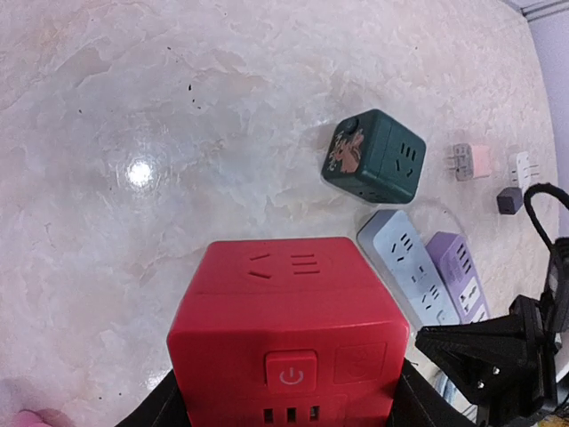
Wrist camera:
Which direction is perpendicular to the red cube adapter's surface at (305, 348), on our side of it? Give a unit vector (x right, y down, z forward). x=0.06, y=0.23, z=-0.97
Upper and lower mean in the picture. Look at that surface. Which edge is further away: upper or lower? lower
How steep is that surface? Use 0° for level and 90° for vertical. 22°
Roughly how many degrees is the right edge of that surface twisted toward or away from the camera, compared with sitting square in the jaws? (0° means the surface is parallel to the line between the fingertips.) 3° away
